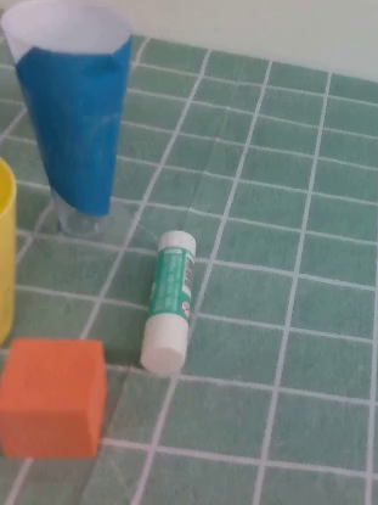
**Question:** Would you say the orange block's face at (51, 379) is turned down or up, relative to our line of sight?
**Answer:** Up.

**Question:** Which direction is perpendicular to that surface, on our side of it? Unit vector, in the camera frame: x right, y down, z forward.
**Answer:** x=0.04, y=-0.70, z=-0.71

